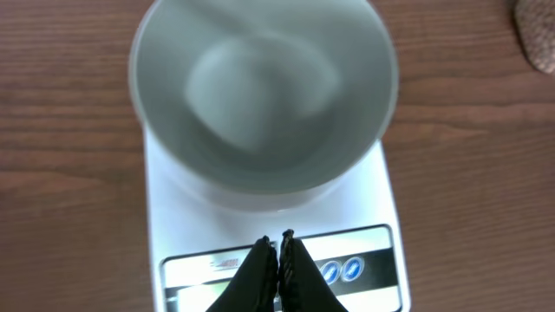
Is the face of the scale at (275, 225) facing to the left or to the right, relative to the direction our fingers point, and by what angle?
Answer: 7 degrees right
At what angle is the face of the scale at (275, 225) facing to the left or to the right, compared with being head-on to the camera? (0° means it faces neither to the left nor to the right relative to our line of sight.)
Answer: 5 degrees right
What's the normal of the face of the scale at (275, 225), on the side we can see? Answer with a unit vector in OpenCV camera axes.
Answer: (0.09, -0.14, -0.99)
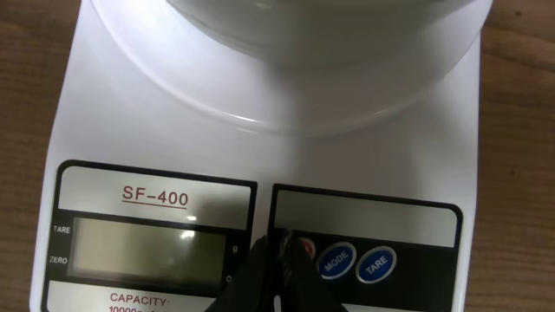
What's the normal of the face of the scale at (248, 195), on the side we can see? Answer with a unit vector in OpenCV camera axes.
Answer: (0.03, -0.04, -1.00)
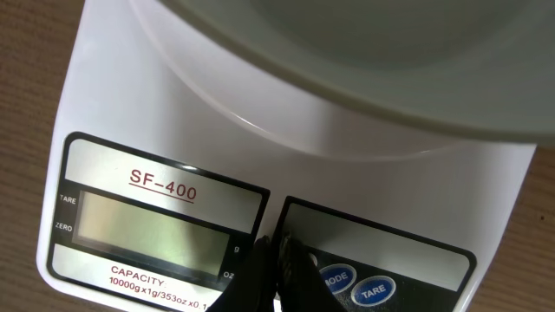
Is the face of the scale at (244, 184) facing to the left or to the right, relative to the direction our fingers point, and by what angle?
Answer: 2 degrees left
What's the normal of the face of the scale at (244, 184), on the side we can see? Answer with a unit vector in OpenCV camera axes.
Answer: (-0.03, 0.18, -0.98)
